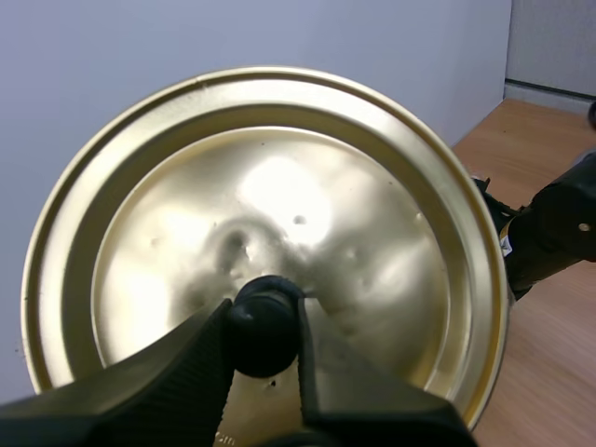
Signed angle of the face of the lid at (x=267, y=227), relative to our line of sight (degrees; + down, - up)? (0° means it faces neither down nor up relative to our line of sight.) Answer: 0
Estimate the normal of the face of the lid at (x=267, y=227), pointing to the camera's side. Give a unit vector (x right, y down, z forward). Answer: (0.00, -0.01, -1.00)
